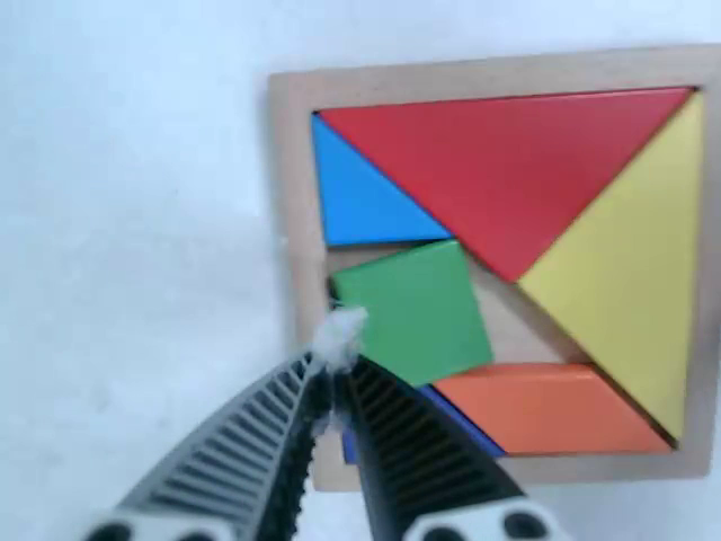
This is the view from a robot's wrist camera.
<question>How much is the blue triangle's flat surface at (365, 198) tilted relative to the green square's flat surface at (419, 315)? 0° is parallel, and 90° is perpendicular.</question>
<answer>4 degrees</answer>
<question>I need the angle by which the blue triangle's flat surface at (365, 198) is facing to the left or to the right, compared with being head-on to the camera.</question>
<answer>left by 2 degrees</answer>
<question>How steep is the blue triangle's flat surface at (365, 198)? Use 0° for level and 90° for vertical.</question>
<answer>1 degree</answer>
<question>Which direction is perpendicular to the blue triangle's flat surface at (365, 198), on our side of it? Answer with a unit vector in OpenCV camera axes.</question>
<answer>(-0.05, 0.21, -0.98)</answer>
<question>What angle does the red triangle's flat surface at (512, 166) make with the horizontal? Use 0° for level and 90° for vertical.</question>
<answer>2 degrees</answer>
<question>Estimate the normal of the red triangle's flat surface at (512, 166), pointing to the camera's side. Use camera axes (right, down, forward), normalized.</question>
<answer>(-0.02, 0.18, -0.98)</answer>
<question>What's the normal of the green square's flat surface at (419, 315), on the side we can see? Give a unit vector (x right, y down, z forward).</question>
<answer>(0.02, 0.19, -0.98)</answer>
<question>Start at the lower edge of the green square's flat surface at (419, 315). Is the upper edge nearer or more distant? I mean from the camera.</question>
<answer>nearer</answer>
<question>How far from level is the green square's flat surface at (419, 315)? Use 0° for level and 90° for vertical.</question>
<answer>4 degrees</answer>
